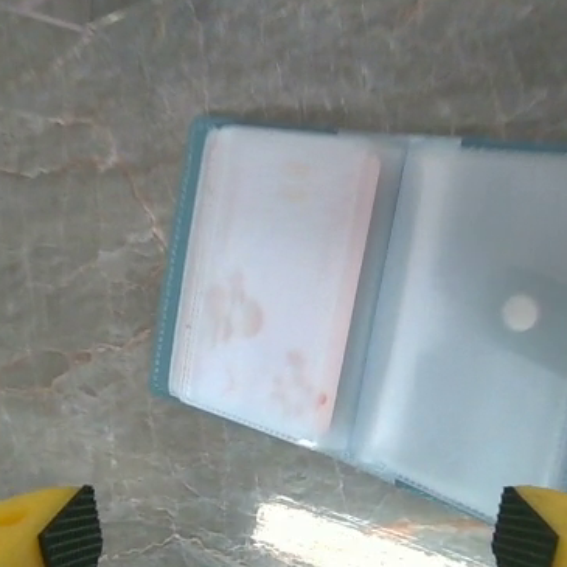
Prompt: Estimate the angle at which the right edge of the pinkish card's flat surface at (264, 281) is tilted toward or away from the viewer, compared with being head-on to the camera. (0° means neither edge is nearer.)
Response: toward the viewer by 30 deg

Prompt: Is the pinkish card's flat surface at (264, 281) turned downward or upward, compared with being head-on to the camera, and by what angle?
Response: 0 deg

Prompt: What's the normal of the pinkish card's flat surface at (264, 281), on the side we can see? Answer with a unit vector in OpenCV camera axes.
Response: x=-0.48, y=0.00, z=-0.88

